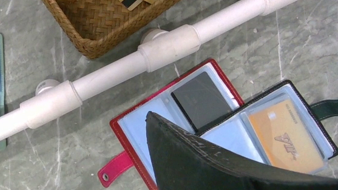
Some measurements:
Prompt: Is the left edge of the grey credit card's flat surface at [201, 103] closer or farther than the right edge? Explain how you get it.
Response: Normal (right, down, forward): [0.27, -0.06, -0.96]
Result: closer

